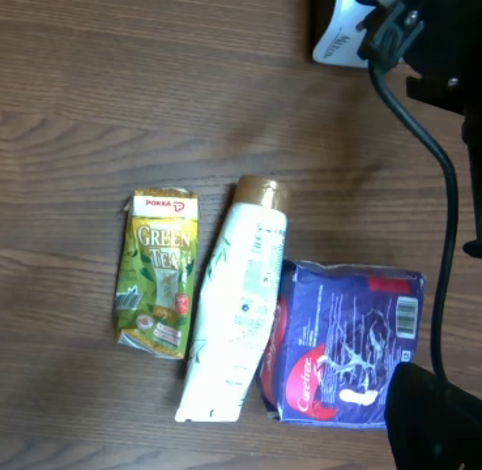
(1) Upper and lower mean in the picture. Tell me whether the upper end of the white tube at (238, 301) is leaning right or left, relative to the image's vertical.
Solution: Right.
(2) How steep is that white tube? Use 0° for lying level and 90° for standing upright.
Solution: 1 degree.
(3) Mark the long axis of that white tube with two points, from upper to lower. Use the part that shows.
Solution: (263, 178) and (211, 431)
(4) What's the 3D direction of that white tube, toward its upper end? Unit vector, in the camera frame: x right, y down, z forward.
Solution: x=0.20, y=-0.97, z=0.12
